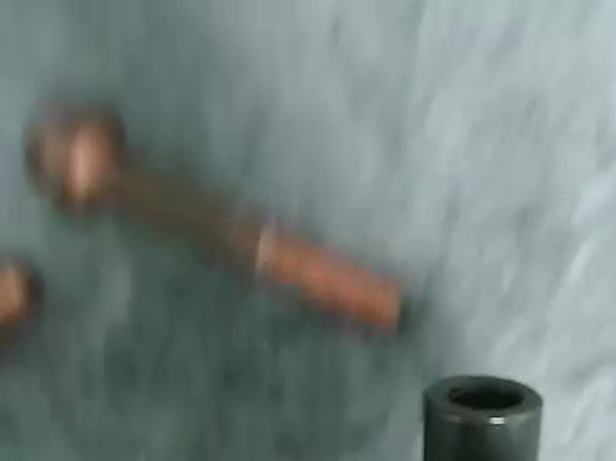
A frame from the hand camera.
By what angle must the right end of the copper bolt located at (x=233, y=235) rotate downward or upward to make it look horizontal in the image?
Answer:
Turn it 25° upward
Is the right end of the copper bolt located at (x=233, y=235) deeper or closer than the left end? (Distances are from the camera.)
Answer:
Closer
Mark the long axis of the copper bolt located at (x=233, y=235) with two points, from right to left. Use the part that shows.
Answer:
(x=401, y=314) and (x=27, y=137)
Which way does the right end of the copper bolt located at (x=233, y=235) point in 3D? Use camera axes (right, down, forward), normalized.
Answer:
[0.89, 0.42, -0.19]
